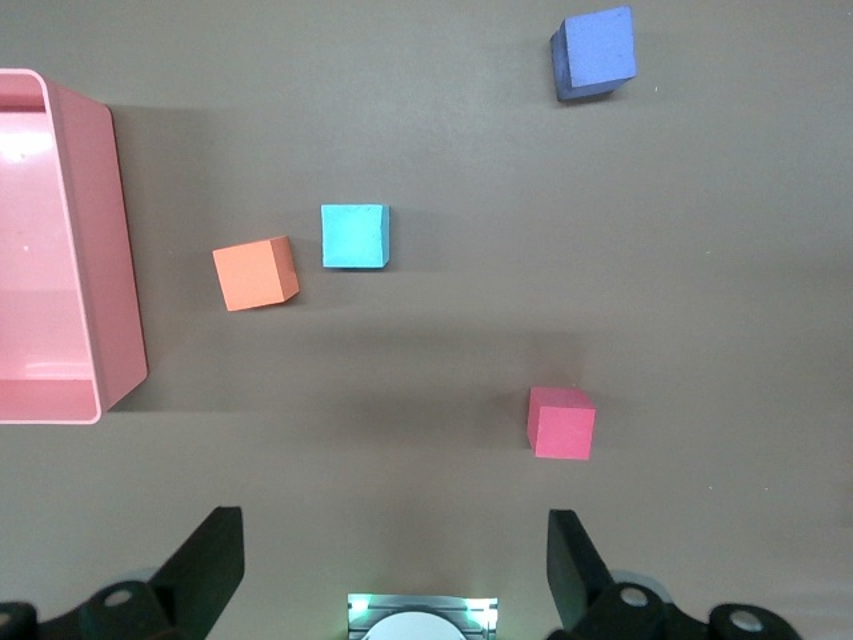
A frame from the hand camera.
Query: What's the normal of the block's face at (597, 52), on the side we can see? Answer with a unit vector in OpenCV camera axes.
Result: x=-0.09, y=0.25, z=-0.97
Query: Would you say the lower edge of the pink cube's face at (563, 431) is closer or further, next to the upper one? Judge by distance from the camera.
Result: further
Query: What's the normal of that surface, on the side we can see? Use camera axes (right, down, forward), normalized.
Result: x=-0.05, y=0.23, z=-0.97
